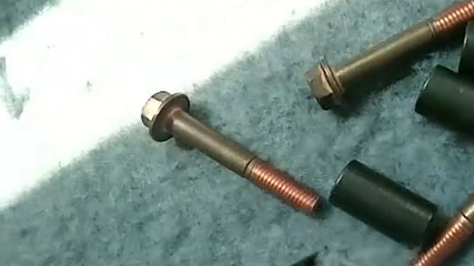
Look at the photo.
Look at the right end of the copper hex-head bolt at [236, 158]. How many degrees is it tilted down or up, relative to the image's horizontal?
down by 31°
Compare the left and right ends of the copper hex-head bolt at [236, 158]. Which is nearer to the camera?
right
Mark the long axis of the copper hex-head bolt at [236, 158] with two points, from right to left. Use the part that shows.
[319, 208] and [144, 104]
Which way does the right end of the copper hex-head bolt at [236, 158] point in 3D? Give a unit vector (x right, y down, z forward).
(0.80, 0.47, -0.38)
